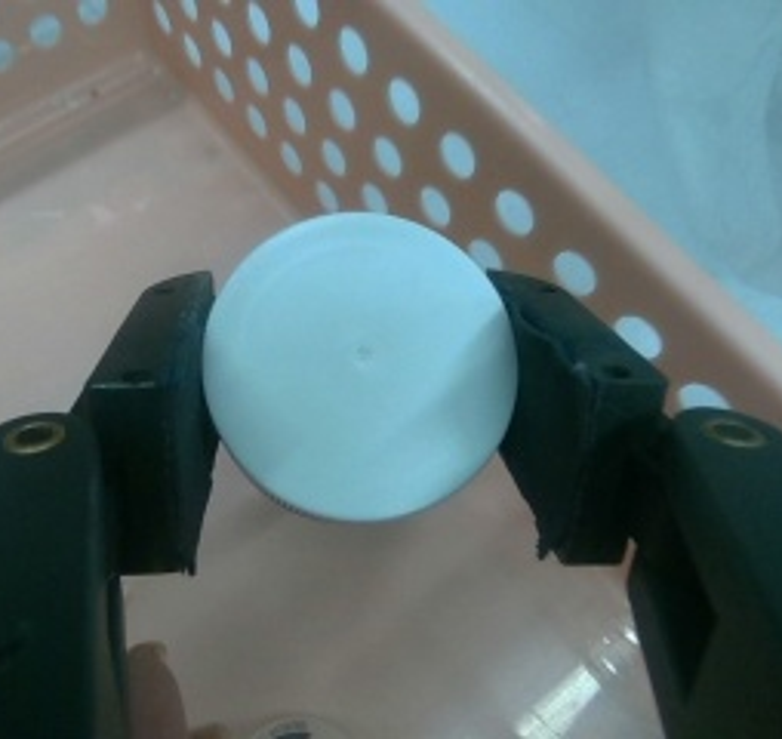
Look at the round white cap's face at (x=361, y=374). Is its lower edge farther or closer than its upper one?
Closer
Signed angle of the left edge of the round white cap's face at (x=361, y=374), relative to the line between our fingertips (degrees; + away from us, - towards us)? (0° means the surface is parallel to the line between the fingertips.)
-2
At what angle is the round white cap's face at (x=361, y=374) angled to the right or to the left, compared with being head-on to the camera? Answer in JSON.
{"direction": "right", "degrees": 6}
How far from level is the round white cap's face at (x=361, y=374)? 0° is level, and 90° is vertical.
9°
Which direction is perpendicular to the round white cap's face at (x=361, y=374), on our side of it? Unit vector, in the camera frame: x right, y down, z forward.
x=0.15, y=-0.18, z=-0.97
